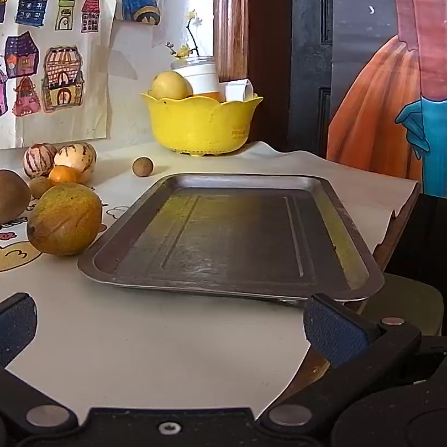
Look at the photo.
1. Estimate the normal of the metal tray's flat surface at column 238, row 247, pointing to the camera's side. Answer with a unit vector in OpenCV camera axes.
(0.03, -0.94, -0.35)
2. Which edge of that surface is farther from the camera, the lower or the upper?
The upper edge
